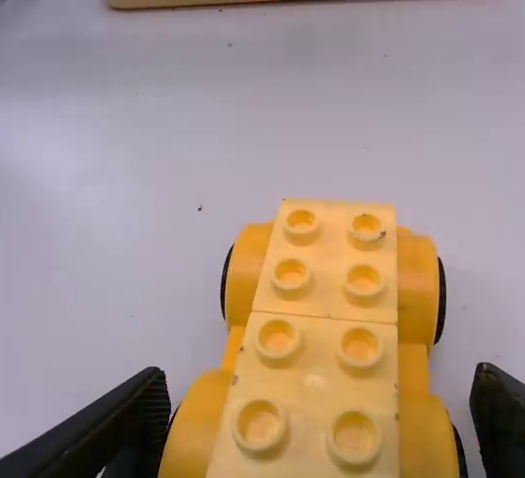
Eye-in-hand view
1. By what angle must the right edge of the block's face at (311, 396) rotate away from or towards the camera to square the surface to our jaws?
Turn it away from the camera by 4 degrees
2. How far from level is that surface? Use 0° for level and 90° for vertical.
5 degrees
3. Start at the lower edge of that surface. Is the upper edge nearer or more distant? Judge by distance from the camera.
More distant
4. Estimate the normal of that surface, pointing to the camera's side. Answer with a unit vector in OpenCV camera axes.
(-0.18, -0.72, -0.67)
